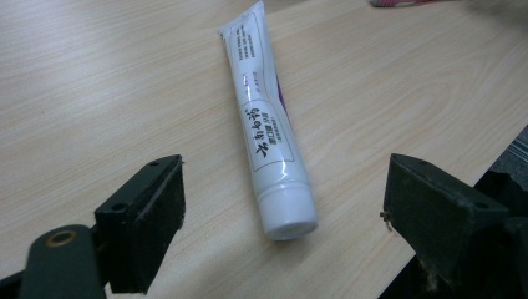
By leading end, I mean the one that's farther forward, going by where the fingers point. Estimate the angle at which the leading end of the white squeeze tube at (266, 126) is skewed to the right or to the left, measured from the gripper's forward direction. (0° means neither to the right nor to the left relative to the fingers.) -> 13° left
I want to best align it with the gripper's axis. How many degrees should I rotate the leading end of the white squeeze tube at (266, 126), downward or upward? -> turn it 37° down
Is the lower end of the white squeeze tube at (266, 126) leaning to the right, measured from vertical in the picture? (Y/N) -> Y
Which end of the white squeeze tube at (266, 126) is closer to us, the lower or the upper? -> lower
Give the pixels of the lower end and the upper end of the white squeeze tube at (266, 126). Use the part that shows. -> (293, 238) and (237, 7)
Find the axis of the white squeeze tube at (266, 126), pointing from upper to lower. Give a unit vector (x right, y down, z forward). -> (0.18, 0.80, -0.57)
